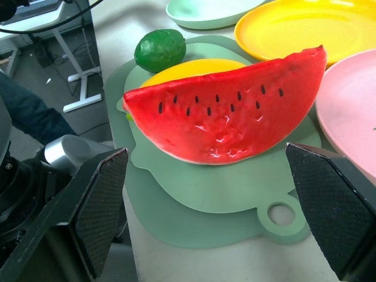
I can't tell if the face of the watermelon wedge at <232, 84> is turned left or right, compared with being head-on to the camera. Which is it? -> right
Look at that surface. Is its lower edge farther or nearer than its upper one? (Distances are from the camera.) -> farther
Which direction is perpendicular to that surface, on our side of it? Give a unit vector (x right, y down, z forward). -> [0.09, 0.41, -0.91]
